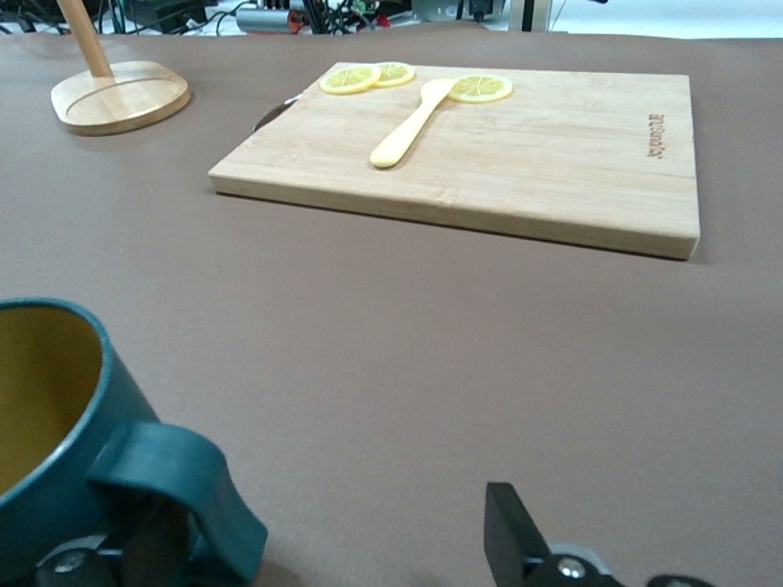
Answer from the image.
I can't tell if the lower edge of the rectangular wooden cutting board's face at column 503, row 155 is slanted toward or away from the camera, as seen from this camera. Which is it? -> toward
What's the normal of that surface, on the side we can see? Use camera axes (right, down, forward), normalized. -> [-0.07, -0.74, -0.67]
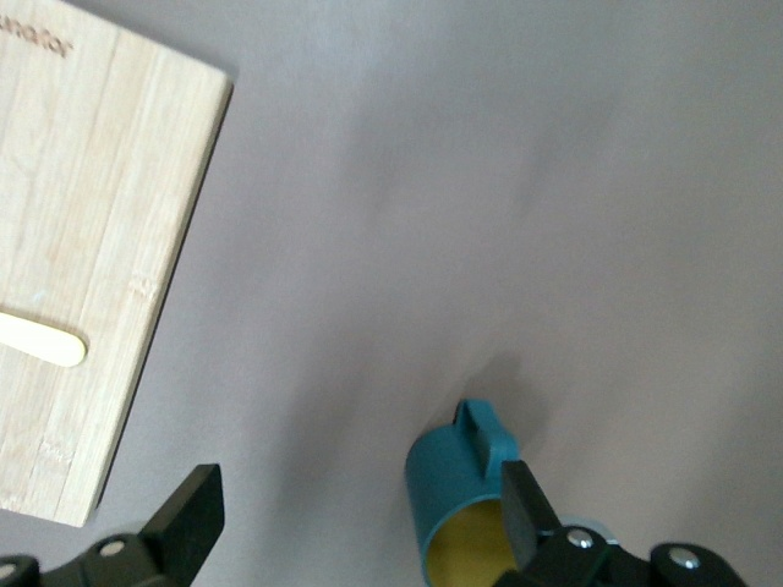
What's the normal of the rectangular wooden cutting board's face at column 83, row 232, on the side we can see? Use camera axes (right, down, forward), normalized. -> [0.12, 0.19, -0.97]
